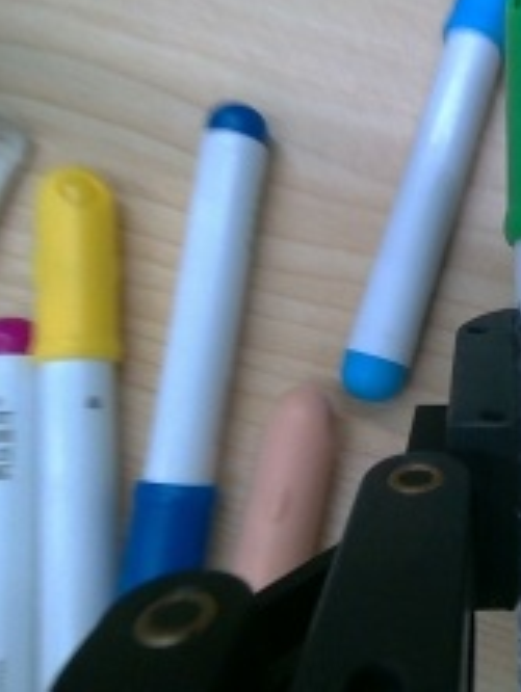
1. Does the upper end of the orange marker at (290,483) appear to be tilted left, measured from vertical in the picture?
no
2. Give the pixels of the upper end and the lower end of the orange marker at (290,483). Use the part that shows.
(308,385) and (270,589)
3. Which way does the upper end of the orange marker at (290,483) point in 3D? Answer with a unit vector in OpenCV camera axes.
[0.18, -0.98, 0.02]
